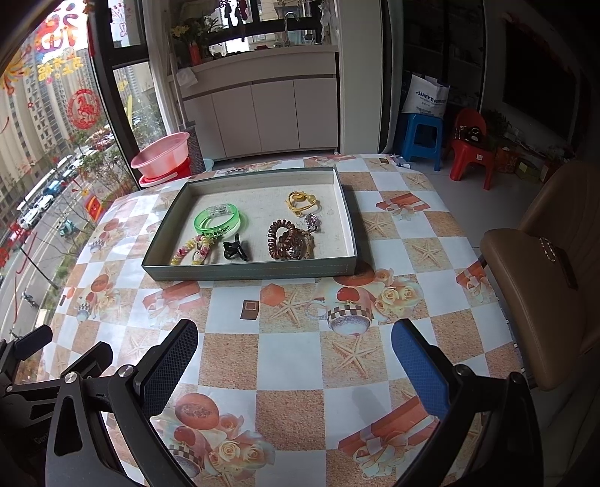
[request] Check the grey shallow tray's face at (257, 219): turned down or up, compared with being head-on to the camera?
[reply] Up.
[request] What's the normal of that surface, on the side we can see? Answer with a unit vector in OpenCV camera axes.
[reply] [-0.06, -0.68, -0.74]
